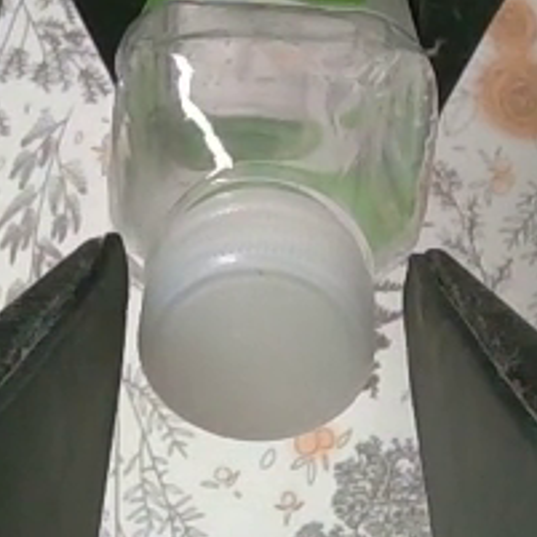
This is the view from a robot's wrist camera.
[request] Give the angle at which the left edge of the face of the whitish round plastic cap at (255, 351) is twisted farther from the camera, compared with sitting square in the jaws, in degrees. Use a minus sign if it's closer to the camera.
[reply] -1
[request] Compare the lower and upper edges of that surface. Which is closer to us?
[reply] Upper.
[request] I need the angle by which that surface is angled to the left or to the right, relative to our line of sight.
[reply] 0 deg.
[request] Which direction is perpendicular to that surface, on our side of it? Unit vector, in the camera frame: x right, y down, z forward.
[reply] x=0.01, y=0.49, z=-0.87
